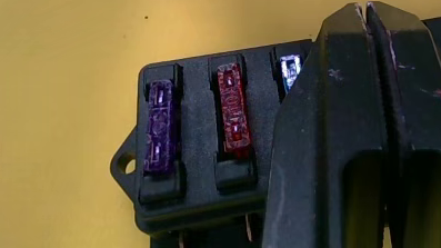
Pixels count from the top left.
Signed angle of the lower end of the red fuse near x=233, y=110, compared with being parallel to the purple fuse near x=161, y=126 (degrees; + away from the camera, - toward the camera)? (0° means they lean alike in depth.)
1
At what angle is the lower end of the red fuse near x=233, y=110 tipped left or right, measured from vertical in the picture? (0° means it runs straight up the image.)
8° right.
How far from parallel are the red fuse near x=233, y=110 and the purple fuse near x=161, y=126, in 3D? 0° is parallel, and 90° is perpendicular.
2°.
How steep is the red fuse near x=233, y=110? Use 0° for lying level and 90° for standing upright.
6°.
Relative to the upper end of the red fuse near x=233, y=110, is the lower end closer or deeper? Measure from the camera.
Closer.
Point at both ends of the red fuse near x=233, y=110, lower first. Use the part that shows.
x=240, y=158 and x=227, y=64
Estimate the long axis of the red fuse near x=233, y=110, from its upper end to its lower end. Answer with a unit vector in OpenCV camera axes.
[0.14, 0.92, -0.38]
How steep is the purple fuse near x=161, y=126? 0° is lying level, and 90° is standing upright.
7°.
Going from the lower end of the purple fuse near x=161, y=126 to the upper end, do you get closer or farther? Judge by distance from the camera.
Farther.
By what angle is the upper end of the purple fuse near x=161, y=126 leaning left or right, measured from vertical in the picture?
1° right.
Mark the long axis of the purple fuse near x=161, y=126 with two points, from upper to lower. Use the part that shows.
x=162, y=80 and x=161, y=174
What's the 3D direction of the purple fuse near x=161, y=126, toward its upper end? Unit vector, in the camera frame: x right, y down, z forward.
[-0.10, -0.91, 0.39]
